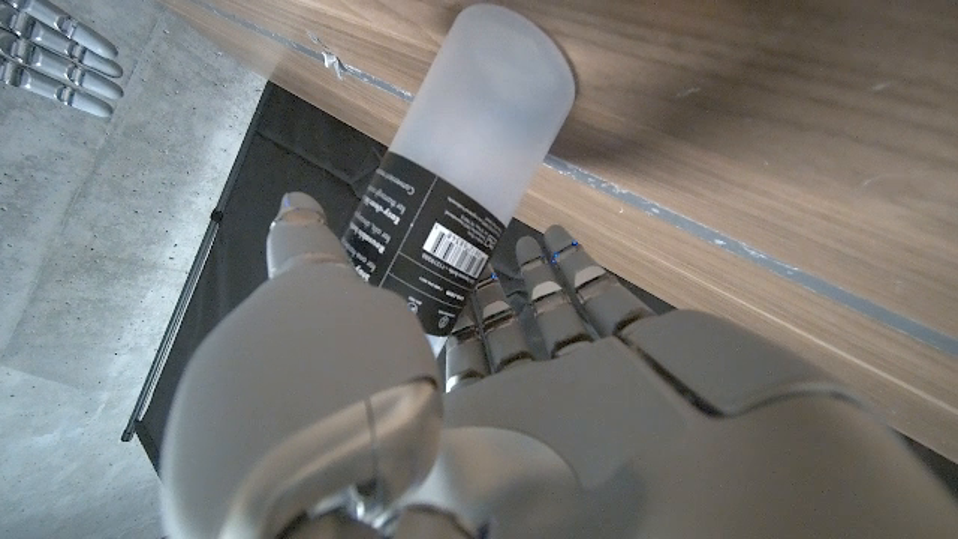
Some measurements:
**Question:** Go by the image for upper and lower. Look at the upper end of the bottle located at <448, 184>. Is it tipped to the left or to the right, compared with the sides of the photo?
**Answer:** right

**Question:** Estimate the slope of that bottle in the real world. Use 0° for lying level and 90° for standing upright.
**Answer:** 85°

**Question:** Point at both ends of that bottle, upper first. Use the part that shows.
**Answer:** <531, 22> and <378, 321>

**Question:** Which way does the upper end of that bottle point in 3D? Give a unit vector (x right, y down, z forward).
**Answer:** [0.48, -0.88, 0.06]

